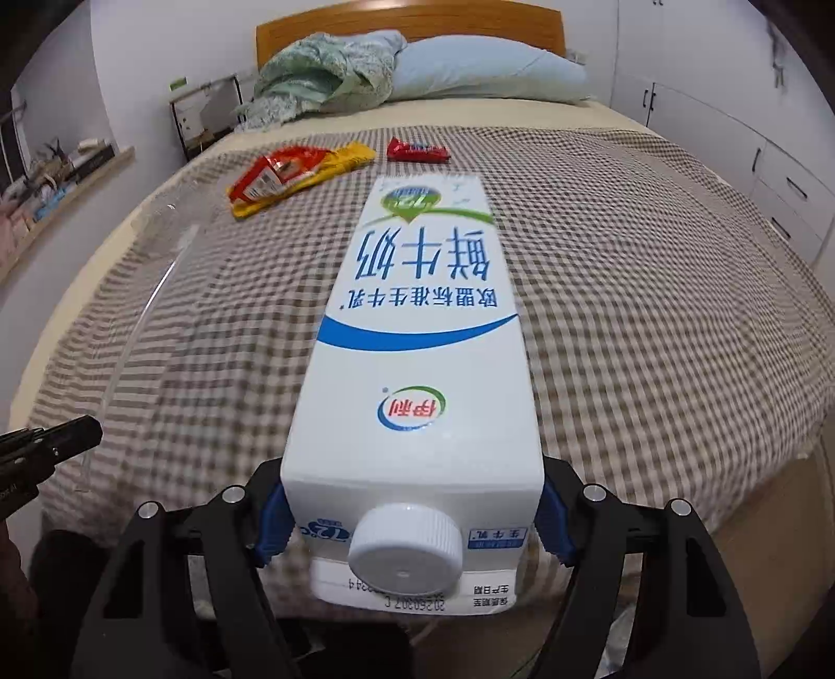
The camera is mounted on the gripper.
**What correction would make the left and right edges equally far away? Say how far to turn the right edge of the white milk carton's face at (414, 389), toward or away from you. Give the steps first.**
Normal (right, down, forward): x=-0.03, y=-0.69, z=-0.72
Result: turn it away from me by 3 degrees

